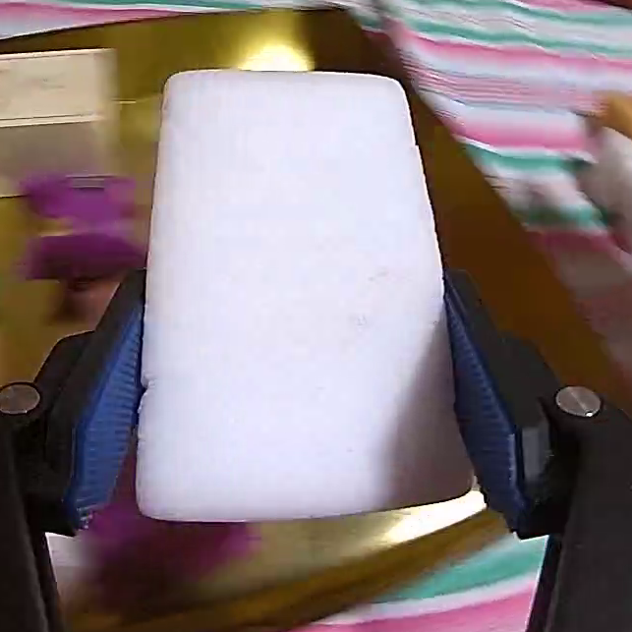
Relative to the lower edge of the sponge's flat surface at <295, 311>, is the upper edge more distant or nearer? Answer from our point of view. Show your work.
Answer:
Normal (right, down, forward): (0.11, -0.29, -0.95)
Result: more distant
